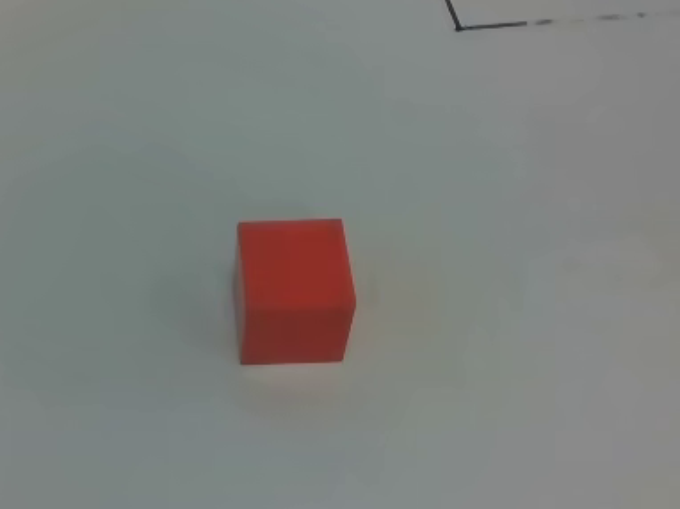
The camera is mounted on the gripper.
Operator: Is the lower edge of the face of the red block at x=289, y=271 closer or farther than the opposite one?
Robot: closer
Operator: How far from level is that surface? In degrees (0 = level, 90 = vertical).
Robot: 3 degrees
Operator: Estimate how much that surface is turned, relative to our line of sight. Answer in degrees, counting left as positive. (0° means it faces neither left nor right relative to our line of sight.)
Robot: -4
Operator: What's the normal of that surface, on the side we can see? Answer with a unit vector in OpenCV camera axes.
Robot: x=0.10, y=-0.57, z=-0.81
